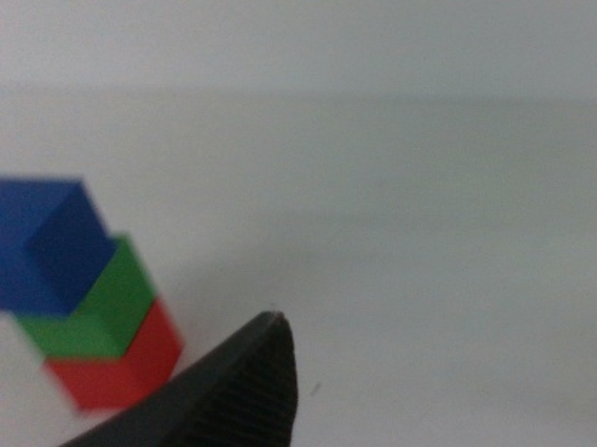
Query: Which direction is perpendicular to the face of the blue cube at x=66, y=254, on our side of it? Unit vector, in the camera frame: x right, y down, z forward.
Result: x=0.92, y=0.04, z=-0.39
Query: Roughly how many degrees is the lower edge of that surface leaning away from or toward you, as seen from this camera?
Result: Away by 5 deg.
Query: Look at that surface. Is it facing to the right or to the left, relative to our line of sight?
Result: Right.
